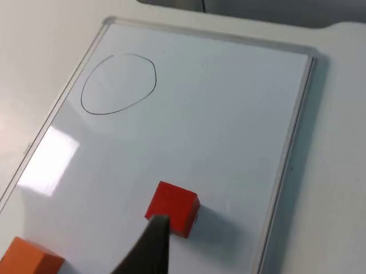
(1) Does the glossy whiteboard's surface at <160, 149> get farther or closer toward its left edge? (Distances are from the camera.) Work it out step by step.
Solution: Normal (right, down, forward): [-0.19, -0.45, -0.87]
Result: farther
